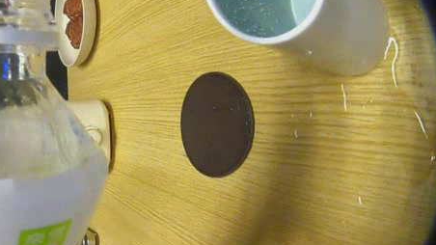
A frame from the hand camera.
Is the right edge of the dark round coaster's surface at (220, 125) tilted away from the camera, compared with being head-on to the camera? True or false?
false
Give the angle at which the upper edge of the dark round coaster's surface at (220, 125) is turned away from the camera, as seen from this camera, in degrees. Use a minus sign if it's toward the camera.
1
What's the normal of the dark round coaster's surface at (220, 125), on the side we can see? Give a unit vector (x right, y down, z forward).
(-0.67, -0.01, -0.74)
